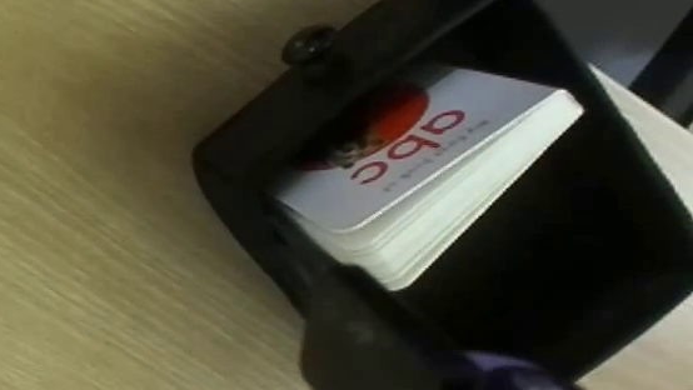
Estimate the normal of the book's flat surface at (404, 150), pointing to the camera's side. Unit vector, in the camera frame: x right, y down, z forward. [-0.43, -0.75, -0.51]
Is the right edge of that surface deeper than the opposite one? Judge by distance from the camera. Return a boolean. false
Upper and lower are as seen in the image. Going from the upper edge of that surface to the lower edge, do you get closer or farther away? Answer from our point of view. closer
